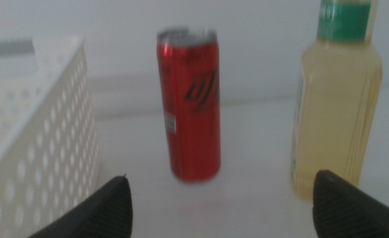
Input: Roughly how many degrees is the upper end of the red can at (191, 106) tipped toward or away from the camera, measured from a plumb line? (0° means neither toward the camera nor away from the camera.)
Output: toward the camera by 3°
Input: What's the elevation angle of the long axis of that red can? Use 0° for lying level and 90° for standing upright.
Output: 87°
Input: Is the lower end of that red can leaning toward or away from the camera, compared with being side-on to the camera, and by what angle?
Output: away from the camera by 31°
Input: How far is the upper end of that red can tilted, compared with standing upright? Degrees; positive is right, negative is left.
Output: 0
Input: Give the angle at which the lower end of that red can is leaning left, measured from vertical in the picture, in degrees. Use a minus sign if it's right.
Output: -4
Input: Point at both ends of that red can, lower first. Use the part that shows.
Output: (196, 182) and (185, 27)
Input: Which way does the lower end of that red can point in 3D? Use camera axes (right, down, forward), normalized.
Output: x=0.05, y=0.85, z=0.53
